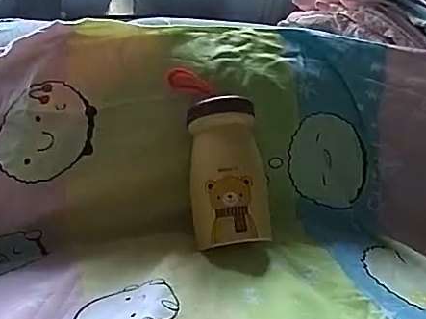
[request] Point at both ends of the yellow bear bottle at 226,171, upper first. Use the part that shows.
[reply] 220,94 and 233,248
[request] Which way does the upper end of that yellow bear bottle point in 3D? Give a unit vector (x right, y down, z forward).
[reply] x=-0.09, y=-0.94, z=0.33
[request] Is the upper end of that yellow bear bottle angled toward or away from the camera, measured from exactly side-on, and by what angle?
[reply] away by 18°
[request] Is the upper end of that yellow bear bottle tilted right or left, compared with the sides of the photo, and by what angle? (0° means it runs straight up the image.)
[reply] left by 5°
